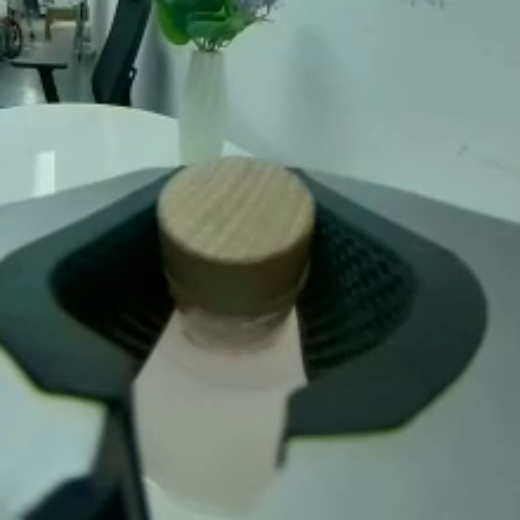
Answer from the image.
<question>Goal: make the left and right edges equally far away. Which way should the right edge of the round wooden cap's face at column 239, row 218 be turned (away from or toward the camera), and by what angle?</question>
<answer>turn it 2 degrees toward the camera</answer>
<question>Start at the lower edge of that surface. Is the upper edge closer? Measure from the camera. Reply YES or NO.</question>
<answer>NO</answer>
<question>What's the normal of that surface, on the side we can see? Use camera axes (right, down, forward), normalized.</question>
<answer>(0.07, -0.47, -0.88)</answer>
